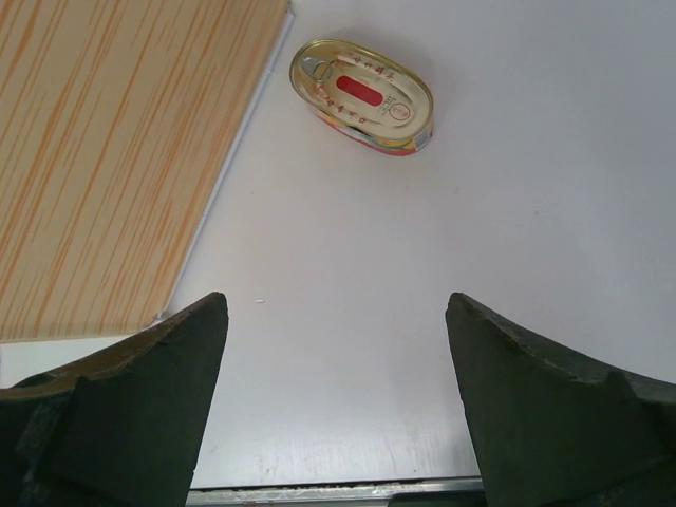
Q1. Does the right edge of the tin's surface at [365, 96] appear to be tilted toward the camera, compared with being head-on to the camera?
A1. yes

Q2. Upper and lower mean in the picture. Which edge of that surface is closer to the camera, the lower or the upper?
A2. lower

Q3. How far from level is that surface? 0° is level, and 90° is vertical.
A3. 3 degrees

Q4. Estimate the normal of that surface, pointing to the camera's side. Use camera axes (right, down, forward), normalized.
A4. x=-0.28, y=-0.09, z=-0.96

